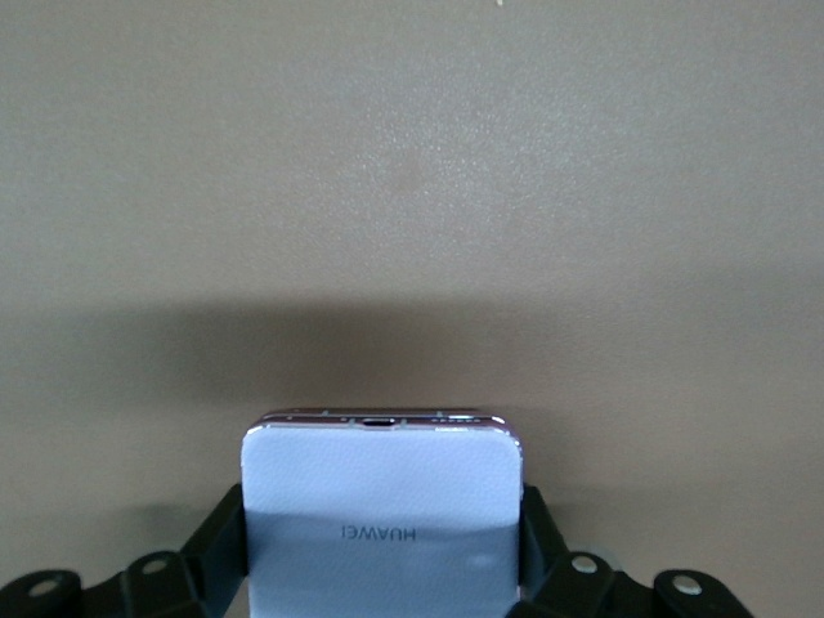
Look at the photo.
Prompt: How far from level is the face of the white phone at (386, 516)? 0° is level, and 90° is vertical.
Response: 3 degrees

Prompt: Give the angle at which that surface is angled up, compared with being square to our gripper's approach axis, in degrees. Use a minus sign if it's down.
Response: -1

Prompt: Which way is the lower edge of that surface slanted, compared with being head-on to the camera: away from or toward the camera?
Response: Away

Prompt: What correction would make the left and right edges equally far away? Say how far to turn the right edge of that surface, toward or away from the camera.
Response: Turn it 4 degrees away from the camera

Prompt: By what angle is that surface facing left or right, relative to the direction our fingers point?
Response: 1 degree left

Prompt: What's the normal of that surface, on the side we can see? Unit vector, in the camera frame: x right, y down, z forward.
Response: x=-0.02, y=0.09, z=-1.00

